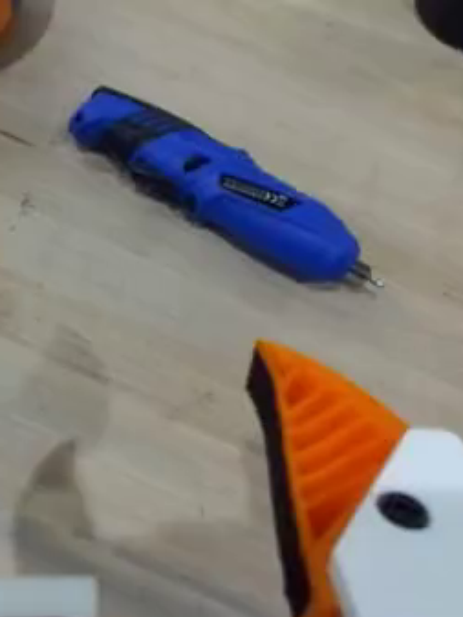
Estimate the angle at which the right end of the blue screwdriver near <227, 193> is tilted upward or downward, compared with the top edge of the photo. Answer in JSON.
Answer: {"direction": "down", "degrees": 31}
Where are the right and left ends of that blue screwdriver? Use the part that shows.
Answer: <381, 287> and <80, 104>
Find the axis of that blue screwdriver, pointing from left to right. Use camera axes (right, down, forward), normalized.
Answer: x=0.83, y=0.55, z=-0.01
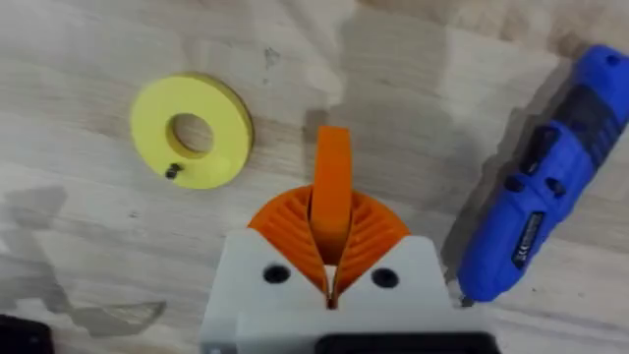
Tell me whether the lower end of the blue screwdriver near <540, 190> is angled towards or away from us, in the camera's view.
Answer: Away.
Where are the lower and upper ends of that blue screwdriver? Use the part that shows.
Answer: <466, 307> and <627, 51>
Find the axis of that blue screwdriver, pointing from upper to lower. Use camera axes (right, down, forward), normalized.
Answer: x=-0.29, y=0.87, z=0.41
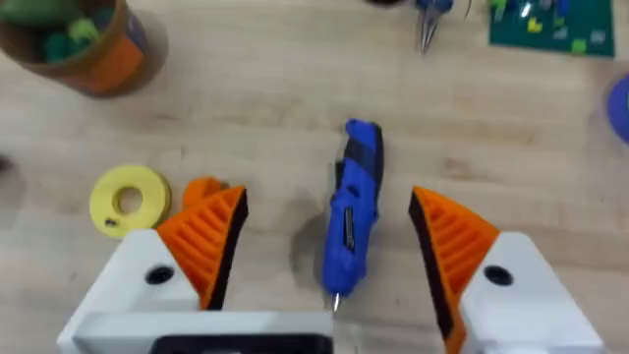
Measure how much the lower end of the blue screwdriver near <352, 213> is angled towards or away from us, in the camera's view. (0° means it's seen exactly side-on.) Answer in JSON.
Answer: {"direction": "towards", "degrees": 10}
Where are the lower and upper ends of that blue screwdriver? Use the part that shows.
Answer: <333, 311> and <369, 121>
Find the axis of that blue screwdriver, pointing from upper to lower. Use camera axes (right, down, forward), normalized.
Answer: x=-0.21, y=0.95, z=-0.25
